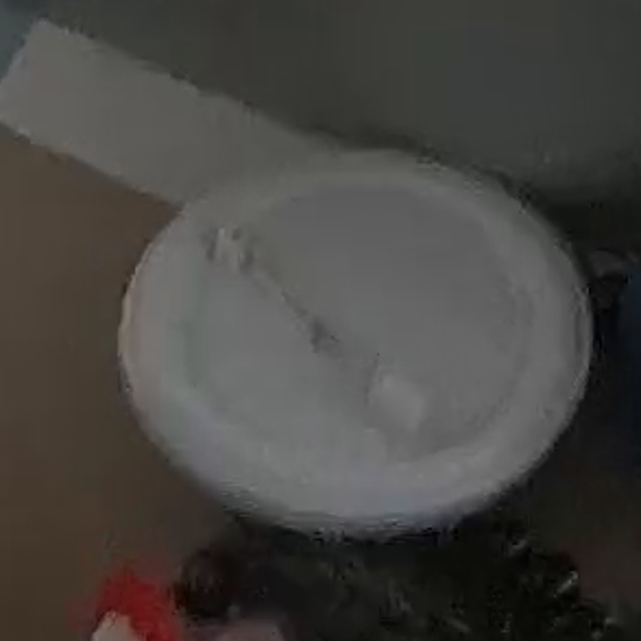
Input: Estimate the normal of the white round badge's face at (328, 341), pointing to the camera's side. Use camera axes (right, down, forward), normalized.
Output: (-0.07, -0.57, -0.82)
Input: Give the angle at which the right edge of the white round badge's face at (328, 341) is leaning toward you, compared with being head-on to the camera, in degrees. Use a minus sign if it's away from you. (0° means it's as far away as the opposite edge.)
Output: 5
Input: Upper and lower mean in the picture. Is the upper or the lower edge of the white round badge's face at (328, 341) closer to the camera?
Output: lower
